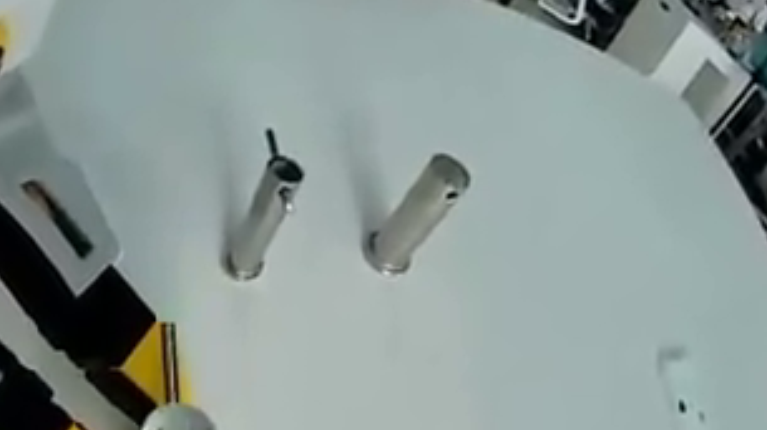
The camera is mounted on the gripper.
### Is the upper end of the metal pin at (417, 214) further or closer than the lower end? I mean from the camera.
Closer

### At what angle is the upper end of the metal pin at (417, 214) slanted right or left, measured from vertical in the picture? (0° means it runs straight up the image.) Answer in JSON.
{"direction": "right", "degrees": 37}

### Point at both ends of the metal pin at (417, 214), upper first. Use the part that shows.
(457, 160) and (375, 267)

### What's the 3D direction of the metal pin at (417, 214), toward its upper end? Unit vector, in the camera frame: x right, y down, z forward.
x=0.45, y=-0.61, z=-0.65

